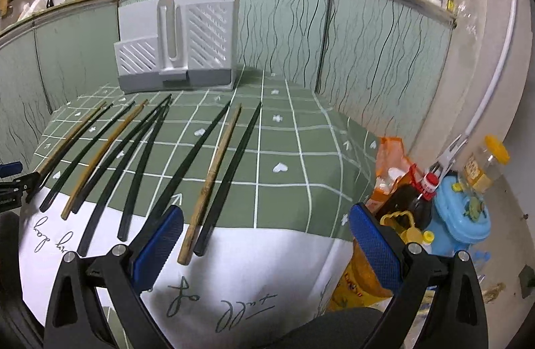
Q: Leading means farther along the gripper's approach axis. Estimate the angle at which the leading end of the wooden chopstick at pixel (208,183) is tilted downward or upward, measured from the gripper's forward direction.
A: 25 deg up
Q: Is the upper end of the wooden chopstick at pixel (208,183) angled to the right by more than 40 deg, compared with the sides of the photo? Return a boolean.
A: false
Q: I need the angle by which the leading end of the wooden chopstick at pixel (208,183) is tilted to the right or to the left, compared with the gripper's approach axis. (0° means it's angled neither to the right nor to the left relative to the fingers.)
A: 7 deg right
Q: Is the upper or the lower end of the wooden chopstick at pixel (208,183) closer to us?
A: lower
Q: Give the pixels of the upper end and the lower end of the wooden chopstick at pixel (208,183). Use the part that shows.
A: (241,103) and (181,264)
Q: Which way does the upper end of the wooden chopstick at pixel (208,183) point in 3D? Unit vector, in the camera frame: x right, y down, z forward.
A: [0.10, -0.73, 0.68]
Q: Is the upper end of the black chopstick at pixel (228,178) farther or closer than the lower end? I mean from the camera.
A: farther
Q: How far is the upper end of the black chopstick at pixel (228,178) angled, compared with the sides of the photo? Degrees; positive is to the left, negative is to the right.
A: -23
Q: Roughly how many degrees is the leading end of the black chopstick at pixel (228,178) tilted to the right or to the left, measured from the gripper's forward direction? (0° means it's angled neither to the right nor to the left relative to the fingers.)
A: 11 deg right
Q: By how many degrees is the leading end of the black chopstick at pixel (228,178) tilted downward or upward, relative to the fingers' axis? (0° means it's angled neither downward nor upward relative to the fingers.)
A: 23 deg up
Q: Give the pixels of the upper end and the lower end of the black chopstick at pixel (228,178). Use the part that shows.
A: (261,102) and (196,255)
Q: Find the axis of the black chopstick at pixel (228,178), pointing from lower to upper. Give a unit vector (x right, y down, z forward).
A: [0.17, -0.69, 0.70]
